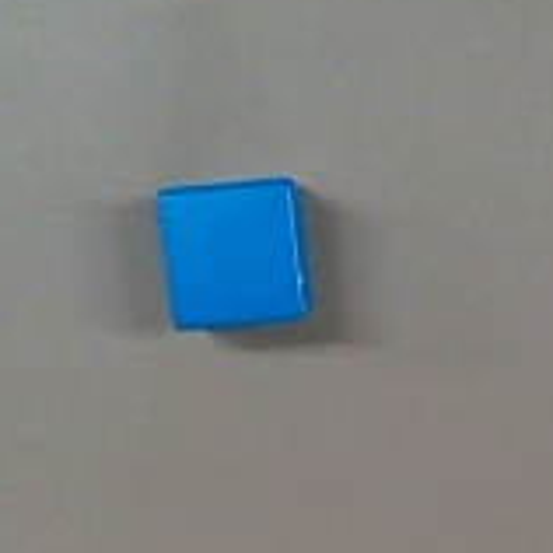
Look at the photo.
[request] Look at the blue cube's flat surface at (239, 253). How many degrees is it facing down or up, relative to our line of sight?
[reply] 6° down
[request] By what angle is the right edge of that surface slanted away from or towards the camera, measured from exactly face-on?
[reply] 5° towards
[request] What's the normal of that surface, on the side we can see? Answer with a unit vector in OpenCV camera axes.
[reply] x=-0.06, y=0.11, z=-0.99
